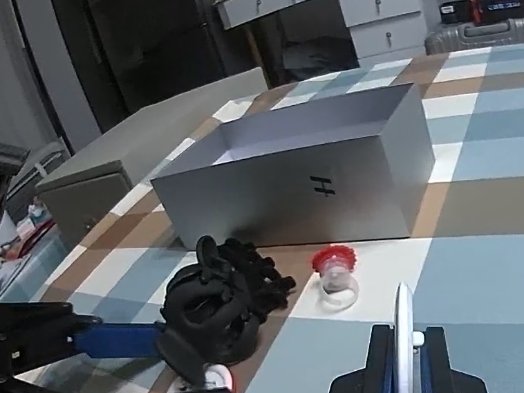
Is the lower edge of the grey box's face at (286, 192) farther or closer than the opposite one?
Farther.
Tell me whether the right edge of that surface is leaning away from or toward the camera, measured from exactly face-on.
Toward.
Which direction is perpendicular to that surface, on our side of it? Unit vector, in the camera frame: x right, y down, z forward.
(-0.47, 0.52, -0.71)
